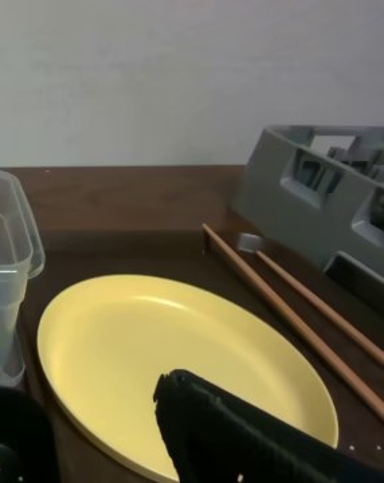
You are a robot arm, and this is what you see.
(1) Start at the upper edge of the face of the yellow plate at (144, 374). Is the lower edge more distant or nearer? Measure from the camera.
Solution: nearer
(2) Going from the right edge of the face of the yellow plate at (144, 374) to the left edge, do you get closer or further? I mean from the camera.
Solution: closer
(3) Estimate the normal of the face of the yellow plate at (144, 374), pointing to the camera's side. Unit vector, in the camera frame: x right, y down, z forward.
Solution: x=0.29, y=-0.83, z=-0.47
